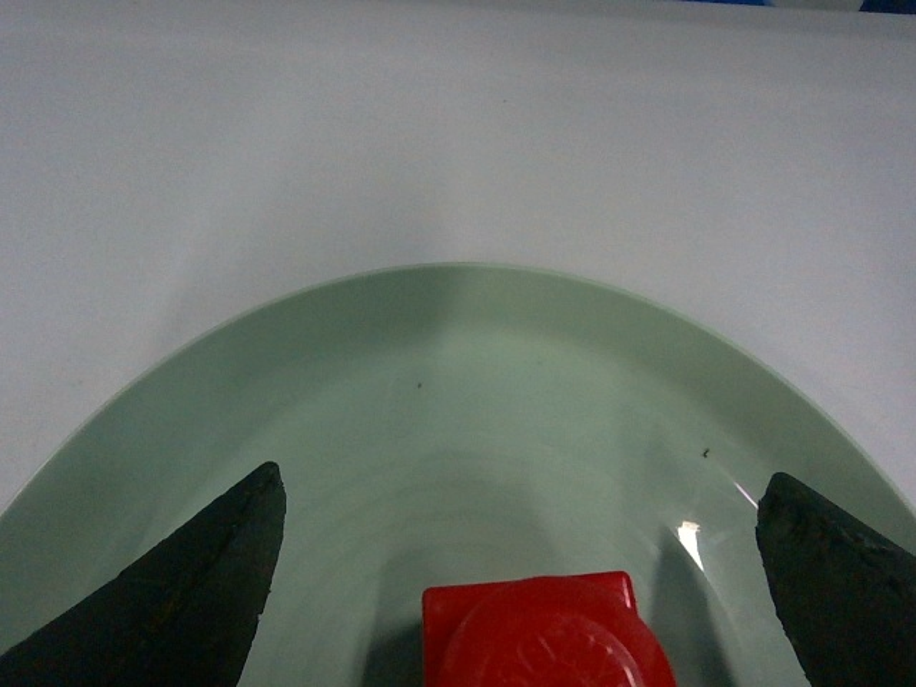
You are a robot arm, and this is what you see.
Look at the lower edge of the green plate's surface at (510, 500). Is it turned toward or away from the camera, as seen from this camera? Toward.
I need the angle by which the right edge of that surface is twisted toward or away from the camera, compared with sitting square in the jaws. 0 degrees.
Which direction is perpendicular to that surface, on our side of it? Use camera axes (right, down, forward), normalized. x=-0.02, y=-0.51, z=-0.86
